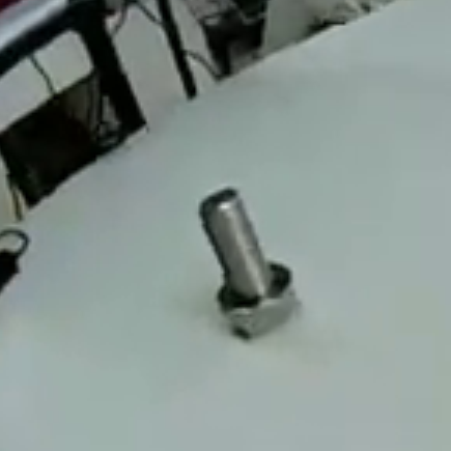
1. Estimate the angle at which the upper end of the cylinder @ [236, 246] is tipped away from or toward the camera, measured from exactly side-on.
toward the camera by 25 degrees
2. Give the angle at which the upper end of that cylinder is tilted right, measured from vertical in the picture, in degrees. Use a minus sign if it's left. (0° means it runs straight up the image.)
-22
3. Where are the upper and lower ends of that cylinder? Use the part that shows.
[214, 193] and [259, 300]
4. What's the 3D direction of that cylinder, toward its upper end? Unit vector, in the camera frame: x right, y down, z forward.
x=-0.37, y=-0.85, z=-0.39
